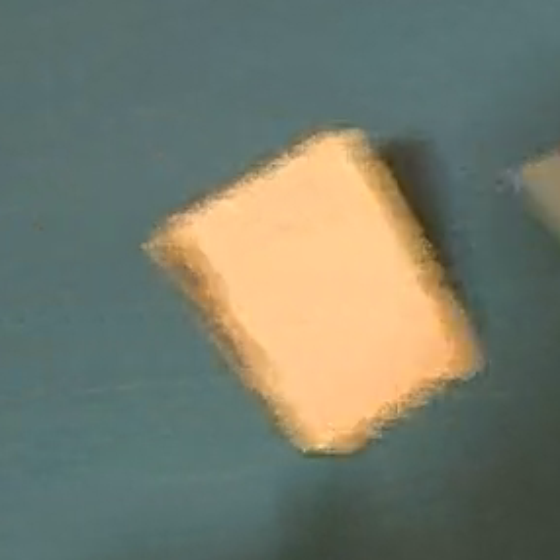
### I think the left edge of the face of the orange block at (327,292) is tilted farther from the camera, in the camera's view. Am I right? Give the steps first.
Normal (right, down, forward): [0.18, 0.01, -0.98]
Result: No.

